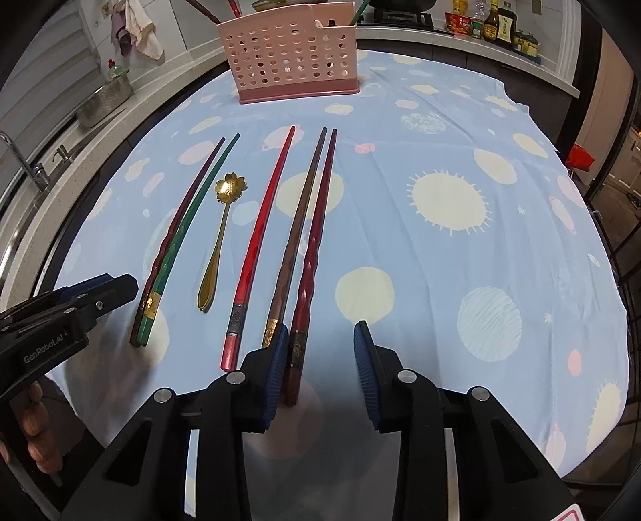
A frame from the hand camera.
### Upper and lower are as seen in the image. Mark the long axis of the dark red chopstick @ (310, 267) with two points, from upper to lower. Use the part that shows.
(335, 128) and (287, 406)

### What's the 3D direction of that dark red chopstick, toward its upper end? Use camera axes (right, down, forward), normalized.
[0.13, -0.85, 0.51]

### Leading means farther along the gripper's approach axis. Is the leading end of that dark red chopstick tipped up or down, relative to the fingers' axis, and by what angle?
Up by 46 degrees.

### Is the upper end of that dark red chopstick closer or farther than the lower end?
Farther.

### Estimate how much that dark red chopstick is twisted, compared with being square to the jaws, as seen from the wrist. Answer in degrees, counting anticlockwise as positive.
-10

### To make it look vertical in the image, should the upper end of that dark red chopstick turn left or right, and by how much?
Turn it left by 10 degrees.

